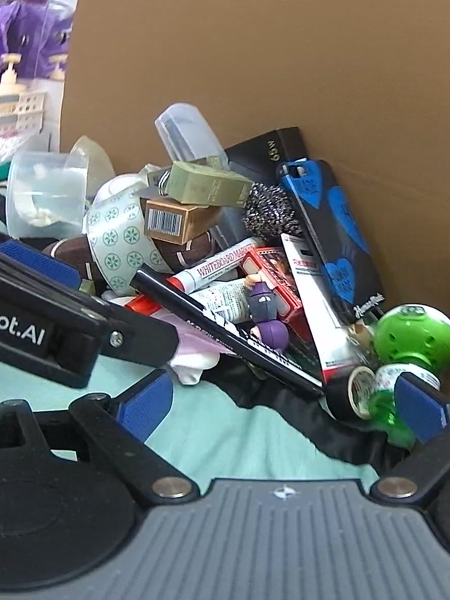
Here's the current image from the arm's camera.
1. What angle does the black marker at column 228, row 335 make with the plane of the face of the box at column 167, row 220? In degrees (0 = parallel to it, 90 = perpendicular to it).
12 degrees
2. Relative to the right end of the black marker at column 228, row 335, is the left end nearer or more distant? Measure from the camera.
nearer
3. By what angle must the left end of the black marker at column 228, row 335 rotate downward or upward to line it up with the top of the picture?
turn it down by 33 degrees
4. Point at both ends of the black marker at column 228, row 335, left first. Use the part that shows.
column 135, row 273 and column 323, row 393
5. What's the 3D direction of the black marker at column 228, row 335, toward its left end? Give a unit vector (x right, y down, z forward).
(-0.82, -0.55, -0.17)
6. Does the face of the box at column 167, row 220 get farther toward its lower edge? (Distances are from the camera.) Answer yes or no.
yes
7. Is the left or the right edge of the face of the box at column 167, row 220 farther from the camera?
left
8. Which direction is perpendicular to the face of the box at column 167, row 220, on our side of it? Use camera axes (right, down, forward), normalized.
(-0.29, 0.34, -0.89)
